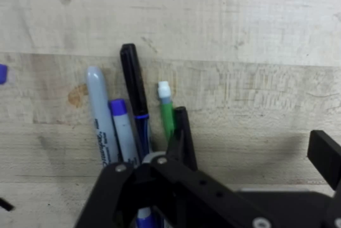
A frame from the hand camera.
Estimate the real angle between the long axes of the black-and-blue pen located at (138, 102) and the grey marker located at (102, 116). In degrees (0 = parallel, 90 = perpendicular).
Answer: 5 deg.
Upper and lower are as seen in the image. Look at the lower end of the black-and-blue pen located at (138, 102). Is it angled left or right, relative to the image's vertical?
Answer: Right.
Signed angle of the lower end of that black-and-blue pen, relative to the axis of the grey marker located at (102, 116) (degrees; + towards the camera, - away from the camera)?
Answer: -4
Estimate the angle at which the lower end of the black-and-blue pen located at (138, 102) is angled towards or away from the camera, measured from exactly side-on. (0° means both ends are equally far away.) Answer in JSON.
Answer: {"direction": "away", "degrees": 13}
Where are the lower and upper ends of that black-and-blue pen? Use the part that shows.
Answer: (149, 158) and (126, 43)
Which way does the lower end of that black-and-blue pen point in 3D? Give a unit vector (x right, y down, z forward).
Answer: x=0.15, y=0.95, z=0.29
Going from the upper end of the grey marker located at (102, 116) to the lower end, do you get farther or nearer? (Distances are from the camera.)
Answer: Farther.
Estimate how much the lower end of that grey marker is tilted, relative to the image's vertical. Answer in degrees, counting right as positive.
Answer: 10
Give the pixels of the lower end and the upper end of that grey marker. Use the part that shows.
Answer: (110, 164) and (93, 66)
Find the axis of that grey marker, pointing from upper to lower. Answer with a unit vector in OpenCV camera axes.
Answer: x=0.10, y=0.97, z=0.21
